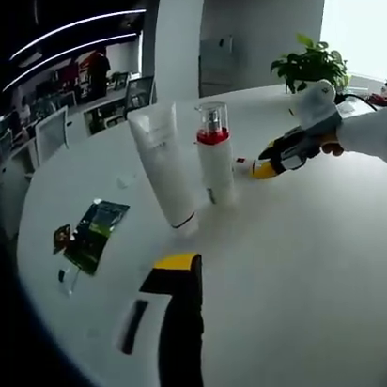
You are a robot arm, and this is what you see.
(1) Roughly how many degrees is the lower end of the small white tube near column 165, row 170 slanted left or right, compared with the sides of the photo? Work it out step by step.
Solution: Ends: lower column 190, row 232; upper column 149, row 106
Result: right by 18°
